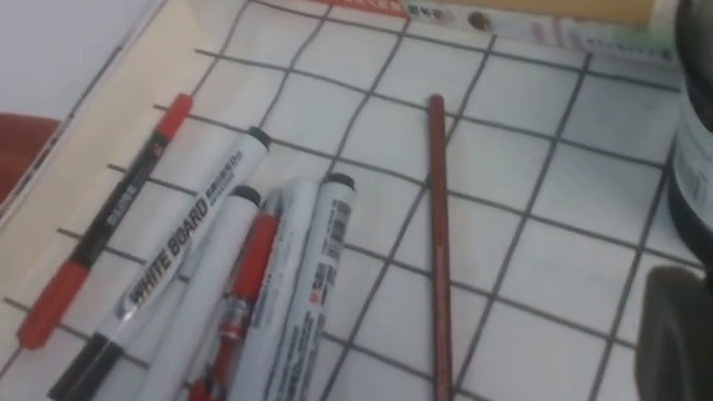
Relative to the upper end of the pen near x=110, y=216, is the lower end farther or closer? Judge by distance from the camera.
closer
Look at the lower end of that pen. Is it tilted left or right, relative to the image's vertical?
left
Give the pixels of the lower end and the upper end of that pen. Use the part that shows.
x=24, y=348 and x=188, y=95
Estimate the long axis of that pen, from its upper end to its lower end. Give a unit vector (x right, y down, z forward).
[-0.39, 0.82, -0.41]
